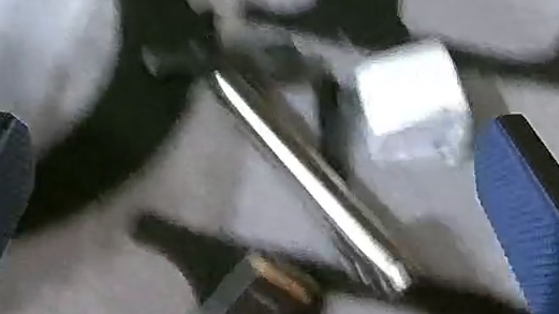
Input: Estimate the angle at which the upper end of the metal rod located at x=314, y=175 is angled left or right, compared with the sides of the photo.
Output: Left by 39°
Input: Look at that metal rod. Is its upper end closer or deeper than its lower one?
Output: Deeper
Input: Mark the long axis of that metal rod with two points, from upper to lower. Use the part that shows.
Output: x=224, y=59 and x=407, y=289
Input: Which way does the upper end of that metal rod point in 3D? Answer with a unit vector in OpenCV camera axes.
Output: (-0.55, -0.73, 0.41)
